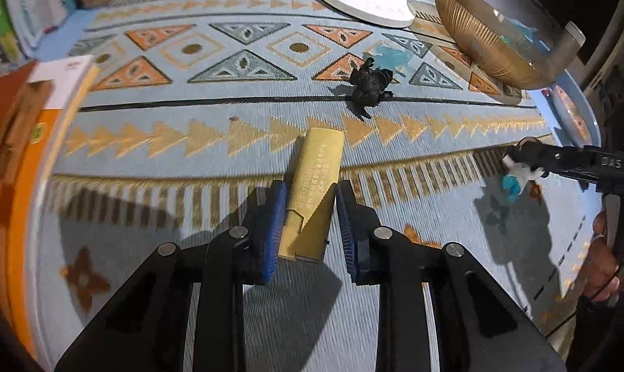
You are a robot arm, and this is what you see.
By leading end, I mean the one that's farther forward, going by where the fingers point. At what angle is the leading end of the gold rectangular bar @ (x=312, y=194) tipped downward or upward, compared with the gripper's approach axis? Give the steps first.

Ends: upper (x=322, y=127); lower (x=302, y=262)
Axis, lower to upper (right, down, forward): x=0.14, y=-0.93, z=0.35
Fingers: x=-0.02, y=-0.50, z=0.87
Result: Upward by 40 degrees.

